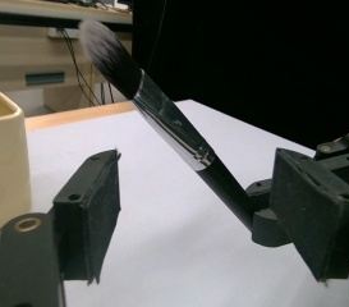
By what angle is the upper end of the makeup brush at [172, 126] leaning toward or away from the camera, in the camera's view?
38 deg toward
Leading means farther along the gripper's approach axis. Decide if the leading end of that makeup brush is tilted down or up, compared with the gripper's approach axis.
down
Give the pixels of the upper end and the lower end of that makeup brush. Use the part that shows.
[80, 22] and [258, 224]
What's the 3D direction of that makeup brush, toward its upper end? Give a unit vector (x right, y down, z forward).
x=-0.57, y=-0.59, z=-0.57
